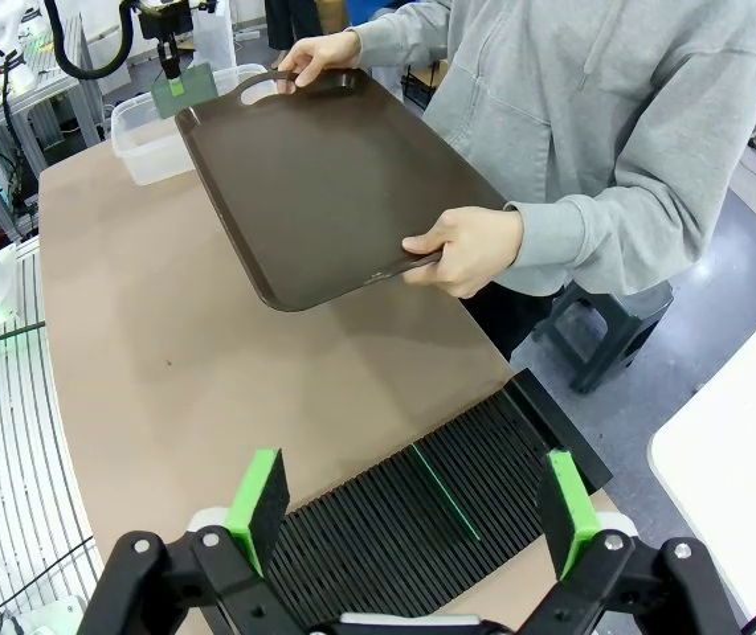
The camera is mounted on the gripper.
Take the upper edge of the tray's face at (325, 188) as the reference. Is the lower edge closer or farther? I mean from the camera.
Closer.
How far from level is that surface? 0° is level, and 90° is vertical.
4°.
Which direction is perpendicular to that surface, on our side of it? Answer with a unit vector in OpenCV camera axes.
(0.12, -0.56, -0.82)
